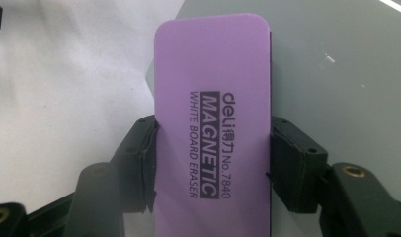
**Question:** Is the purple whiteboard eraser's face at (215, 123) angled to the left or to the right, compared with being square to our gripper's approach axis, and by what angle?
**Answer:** left by 12°

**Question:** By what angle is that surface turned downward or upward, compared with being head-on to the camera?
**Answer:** 0°

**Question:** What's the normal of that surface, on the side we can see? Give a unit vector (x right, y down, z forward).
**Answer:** x=-0.15, y=-0.02, z=-0.99

